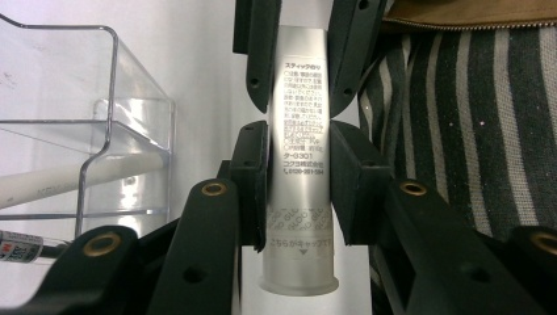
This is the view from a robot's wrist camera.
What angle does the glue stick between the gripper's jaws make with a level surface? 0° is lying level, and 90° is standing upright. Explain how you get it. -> Ends: lower (x=296, y=296); upper (x=304, y=26)
Axis, upper to lower (right, down, forward): (-0.04, 0.98, -0.17)
Up: (0.05, -0.16, -0.99)
Result: 0°
